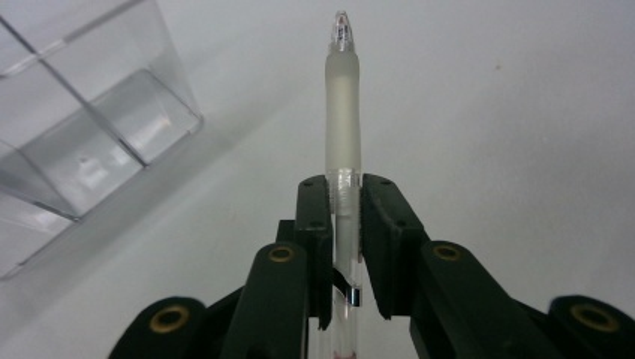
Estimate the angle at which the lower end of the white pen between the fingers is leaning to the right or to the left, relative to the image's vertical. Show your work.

Ends: lower column 348, row 358; upper column 341, row 12
Result: 1° right.

